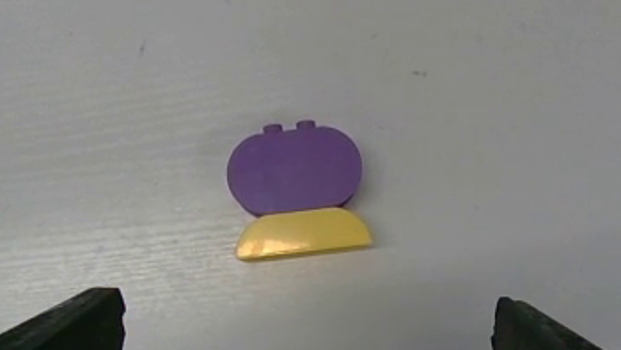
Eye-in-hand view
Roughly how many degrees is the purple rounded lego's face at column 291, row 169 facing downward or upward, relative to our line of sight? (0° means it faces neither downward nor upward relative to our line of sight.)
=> Up by 9°.
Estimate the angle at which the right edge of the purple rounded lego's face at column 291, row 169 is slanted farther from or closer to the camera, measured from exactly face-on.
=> Closer by 3°.
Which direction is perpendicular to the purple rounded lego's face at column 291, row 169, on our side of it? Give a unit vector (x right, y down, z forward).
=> (-0.03, -0.14, -0.99)
